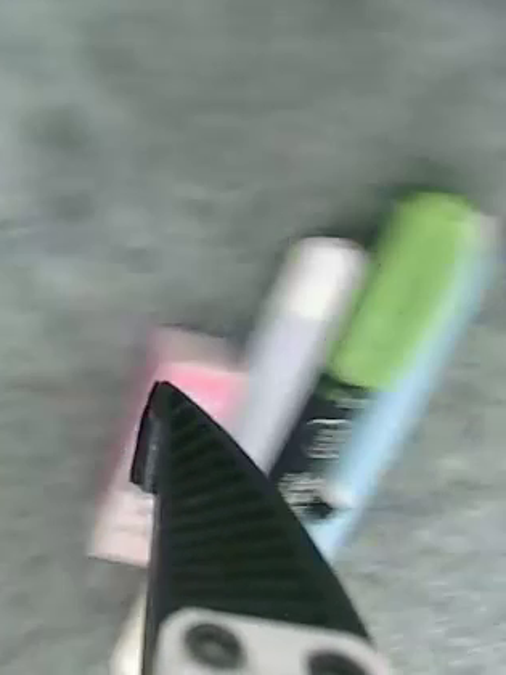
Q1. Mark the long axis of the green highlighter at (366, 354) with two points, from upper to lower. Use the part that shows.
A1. (456, 196) and (281, 503)

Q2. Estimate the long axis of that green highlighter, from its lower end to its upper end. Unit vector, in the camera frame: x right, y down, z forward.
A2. x=0.37, y=-0.82, z=-0.45

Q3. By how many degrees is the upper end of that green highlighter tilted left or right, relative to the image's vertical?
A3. right by 30 degrees

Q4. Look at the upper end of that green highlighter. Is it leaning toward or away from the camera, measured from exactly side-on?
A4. toward

